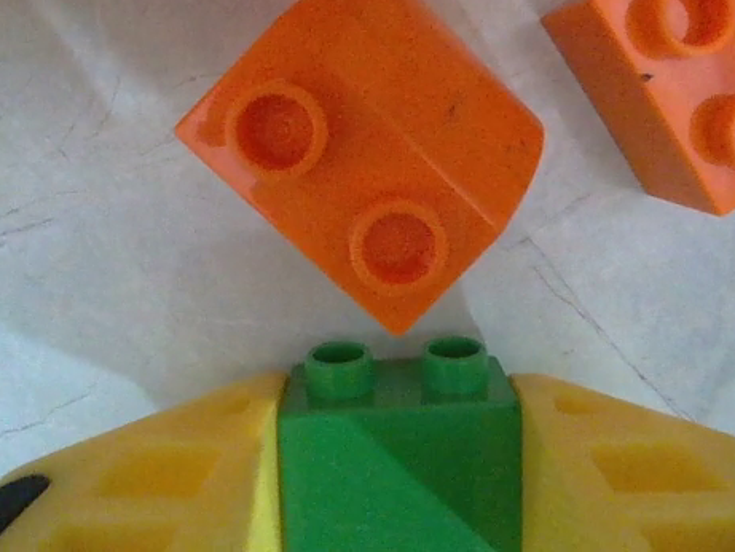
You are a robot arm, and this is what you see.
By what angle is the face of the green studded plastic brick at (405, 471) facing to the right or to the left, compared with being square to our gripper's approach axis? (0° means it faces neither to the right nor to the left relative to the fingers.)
Right by 3°.
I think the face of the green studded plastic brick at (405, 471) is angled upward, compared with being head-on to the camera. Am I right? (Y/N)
N
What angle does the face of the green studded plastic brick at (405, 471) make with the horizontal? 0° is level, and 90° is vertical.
4°.
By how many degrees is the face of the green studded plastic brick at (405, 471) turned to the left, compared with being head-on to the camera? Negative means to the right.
-4
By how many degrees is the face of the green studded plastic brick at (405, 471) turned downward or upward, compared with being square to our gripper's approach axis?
Up by 24°.
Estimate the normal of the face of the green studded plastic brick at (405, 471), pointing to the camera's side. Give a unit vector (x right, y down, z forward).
(0.01, 0.21, -0.98)
